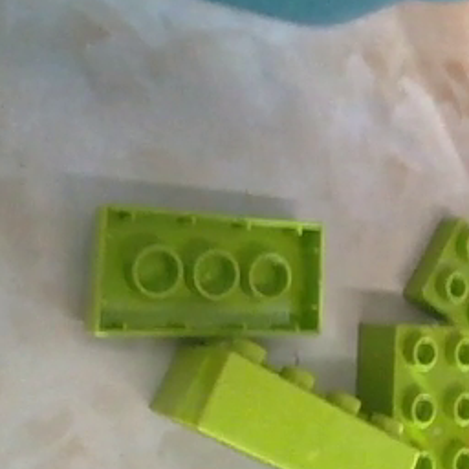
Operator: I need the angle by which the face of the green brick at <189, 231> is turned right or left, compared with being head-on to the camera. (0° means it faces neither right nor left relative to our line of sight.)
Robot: 23 degrees right
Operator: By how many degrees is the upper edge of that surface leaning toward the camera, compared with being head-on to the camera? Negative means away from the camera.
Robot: -2
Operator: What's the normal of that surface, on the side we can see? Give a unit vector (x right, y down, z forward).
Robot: [0.44, -0.03, -0.90]
